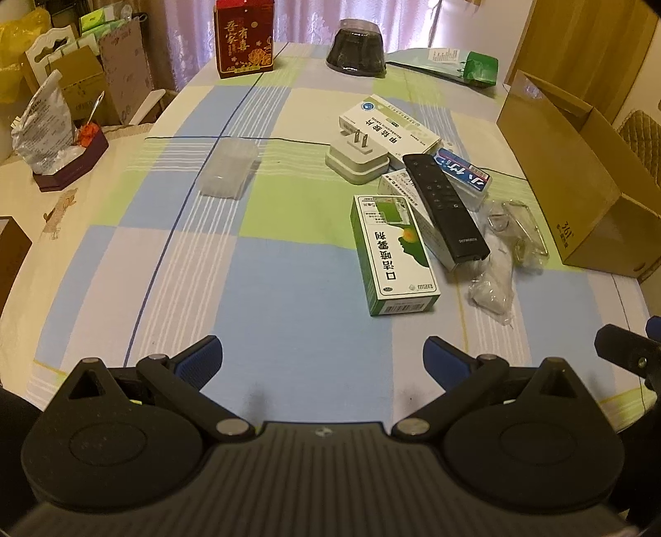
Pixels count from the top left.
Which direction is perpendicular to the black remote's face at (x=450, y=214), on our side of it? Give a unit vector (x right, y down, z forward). (0.02, -0.59, -0.81)
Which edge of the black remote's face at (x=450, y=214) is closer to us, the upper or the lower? Lower.
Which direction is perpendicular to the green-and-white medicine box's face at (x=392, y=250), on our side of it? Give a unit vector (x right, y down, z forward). (0.10, -0.54, -0.83)
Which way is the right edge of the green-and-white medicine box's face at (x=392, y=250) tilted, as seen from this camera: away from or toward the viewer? Away.
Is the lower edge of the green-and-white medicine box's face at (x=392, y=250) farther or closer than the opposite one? Closer.
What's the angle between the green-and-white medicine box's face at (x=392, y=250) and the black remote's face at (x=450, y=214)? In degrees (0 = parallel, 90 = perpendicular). 5 degrees.
